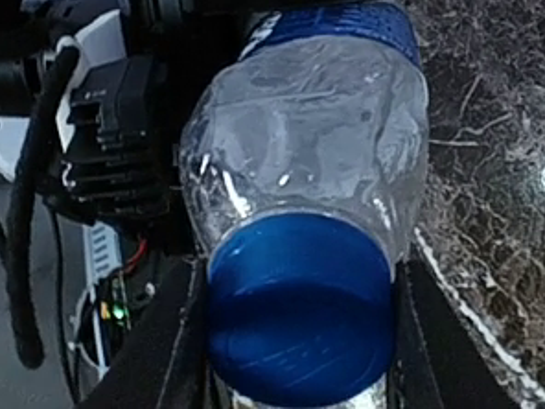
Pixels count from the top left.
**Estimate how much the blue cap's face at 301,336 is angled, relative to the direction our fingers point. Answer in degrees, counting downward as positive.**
-30

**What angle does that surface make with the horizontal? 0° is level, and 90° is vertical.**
45°

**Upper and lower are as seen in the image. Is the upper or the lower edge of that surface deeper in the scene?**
Lower

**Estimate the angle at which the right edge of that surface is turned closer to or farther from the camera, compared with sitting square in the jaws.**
2° closer

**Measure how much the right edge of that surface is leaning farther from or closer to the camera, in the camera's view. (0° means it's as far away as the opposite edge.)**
3° closer

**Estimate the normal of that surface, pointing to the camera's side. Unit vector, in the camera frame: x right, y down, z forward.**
[-0.09, 0.29, -0.95]

